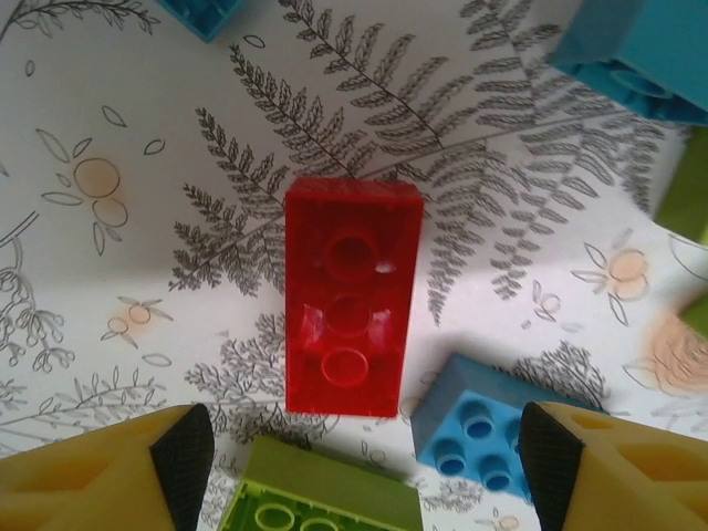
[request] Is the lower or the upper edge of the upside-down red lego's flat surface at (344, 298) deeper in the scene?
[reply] Lower.
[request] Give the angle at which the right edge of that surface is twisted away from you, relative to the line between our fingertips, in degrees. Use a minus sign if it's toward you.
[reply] 1
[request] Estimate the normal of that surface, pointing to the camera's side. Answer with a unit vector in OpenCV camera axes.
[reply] (0.00, 0.39, -0.92)
